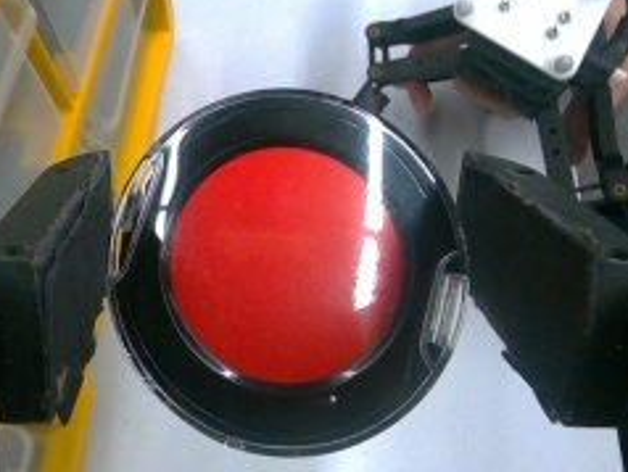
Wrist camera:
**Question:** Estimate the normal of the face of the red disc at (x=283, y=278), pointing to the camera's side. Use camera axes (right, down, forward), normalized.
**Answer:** x=0.12, y=0.00, z=-0.99

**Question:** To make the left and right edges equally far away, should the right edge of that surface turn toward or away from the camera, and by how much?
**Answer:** turn it toward the camera by 4°

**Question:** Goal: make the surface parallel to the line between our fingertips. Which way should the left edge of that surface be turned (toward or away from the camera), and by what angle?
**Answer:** turn it toward the camera by 1°

